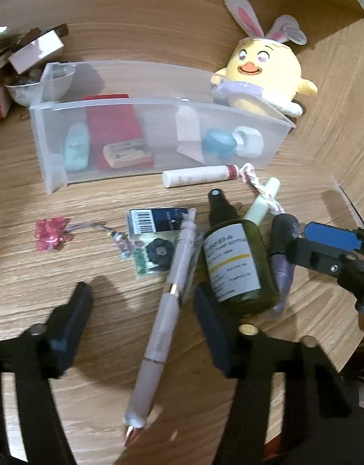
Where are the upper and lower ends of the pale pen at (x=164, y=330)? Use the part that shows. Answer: (x=195, y=209) and (x=123, y=444)
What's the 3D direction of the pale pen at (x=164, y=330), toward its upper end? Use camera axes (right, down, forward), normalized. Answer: (0.21, -0.83, 0.51)
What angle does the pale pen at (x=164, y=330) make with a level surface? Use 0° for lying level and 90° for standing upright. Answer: 8 deg
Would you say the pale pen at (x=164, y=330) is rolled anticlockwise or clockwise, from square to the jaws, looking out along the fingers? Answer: Clockwise
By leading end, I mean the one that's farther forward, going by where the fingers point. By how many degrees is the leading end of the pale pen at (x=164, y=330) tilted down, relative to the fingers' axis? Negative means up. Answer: -45
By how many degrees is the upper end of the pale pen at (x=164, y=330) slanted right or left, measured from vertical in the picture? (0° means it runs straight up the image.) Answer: 17 deg right
